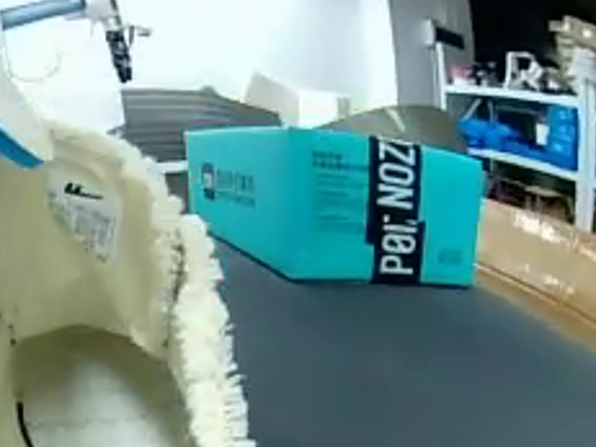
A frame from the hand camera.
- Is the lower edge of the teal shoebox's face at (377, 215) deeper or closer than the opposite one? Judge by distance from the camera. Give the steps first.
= Normal (right, down, forward): (0.43, 0.13, -0.89)
Result: deeper
